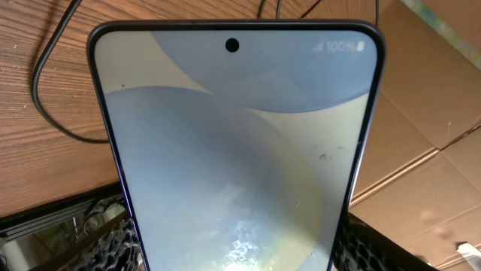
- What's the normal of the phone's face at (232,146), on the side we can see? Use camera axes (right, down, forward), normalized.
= (-0.07, 0.43, -0.90)
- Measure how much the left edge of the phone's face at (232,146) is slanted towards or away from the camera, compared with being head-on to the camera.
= Away by 6 degrees
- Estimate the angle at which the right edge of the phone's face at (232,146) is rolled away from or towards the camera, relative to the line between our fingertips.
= Towards by 3 degrees
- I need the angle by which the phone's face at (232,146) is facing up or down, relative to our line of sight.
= Down by 28 degrees
